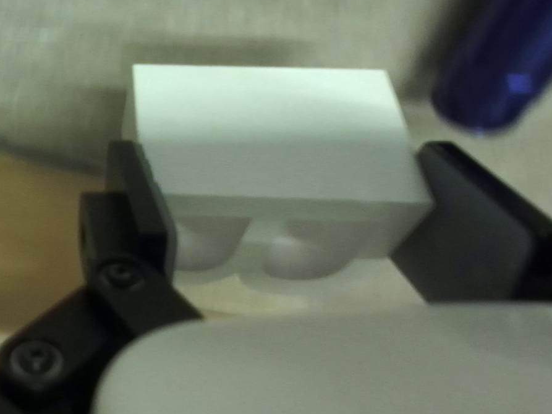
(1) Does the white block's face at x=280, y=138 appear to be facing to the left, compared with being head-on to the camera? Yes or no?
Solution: no
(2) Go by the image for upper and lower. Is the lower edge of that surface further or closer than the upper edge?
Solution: closer
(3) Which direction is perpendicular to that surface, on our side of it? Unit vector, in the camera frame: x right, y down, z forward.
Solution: x=0.29, y=-0.51, z=-0.81
